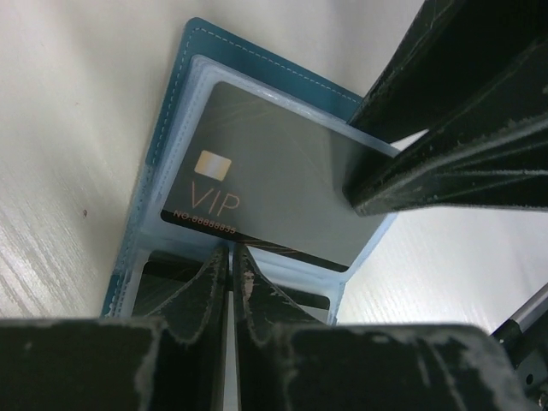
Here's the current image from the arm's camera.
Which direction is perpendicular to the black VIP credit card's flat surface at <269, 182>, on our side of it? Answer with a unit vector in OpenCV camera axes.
[0.26, 0.38, -0.89]

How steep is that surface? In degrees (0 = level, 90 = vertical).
21 degrees

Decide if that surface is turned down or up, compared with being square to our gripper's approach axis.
Up

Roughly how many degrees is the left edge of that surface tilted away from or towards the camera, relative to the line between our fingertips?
9 degrees towards

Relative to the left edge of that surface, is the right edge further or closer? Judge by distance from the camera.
Further

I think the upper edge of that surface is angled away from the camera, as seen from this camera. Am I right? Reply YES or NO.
NO

